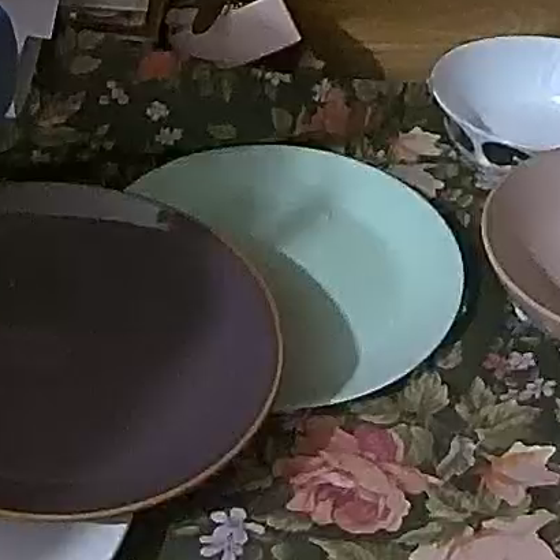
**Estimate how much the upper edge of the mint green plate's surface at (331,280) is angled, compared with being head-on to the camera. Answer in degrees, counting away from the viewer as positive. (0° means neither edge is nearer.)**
41

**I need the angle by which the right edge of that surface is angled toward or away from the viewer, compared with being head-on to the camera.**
Away by 6 degrees.

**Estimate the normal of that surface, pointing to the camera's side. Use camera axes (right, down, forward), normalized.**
(0.04, -0.66, -0.75)

